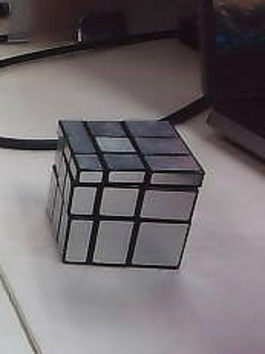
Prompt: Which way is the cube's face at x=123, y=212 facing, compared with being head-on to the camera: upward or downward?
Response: downward

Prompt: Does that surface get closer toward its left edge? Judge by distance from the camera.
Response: yes

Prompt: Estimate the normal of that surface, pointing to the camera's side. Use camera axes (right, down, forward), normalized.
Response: x=0.24, y=0.49, z=-0.84

